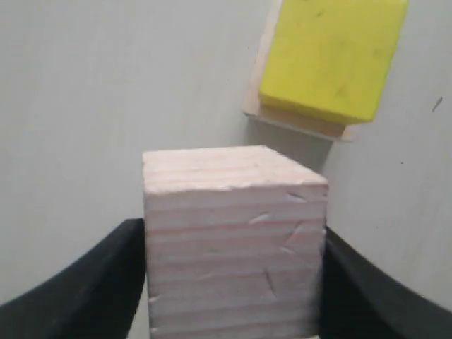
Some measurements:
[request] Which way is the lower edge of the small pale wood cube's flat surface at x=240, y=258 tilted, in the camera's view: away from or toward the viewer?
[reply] Away from the viewer.
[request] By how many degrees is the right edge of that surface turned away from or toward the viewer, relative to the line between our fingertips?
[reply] Away from the viewer by 13 degrees.
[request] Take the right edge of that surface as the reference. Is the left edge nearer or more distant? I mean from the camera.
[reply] Nearer.
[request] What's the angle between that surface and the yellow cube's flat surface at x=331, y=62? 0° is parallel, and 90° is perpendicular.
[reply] 22 degrees.
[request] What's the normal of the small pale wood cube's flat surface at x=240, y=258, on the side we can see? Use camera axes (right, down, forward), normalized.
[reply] x=0.22, y=0.23, z=-0.95
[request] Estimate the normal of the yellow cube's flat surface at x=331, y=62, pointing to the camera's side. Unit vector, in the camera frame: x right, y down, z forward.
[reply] x=-0.12, y=0.10, z=-0.99
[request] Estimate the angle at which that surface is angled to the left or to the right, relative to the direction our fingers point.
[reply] To the left by 8 degrees.
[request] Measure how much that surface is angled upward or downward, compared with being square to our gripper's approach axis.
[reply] Upward by 18 degrees.
